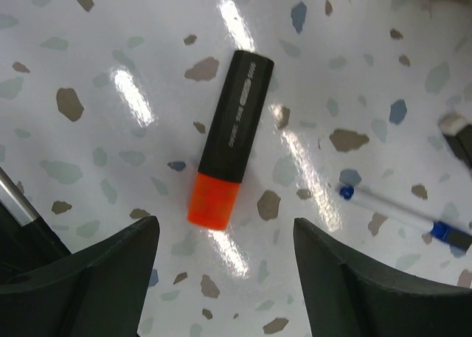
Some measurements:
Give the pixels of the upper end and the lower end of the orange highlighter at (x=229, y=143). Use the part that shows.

(x=253, y=53) and (x=206, y=227)

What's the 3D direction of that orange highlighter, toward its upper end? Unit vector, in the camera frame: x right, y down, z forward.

[0.27, -0.95, -0.14]

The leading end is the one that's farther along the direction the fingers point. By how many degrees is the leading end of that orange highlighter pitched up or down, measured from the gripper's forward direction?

up by 52°

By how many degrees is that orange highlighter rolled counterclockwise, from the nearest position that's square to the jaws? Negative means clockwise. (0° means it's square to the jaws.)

-19

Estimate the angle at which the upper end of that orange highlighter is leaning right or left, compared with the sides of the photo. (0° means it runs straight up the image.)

right by 15°

